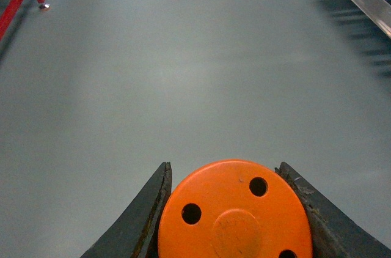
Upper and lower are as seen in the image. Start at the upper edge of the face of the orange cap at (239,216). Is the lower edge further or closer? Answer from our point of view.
Closer.

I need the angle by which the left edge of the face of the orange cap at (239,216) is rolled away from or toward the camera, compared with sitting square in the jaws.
2 deg toward.

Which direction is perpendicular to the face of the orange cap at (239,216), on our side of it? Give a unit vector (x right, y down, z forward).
x=0.03, y=-0.46, z=-0.89

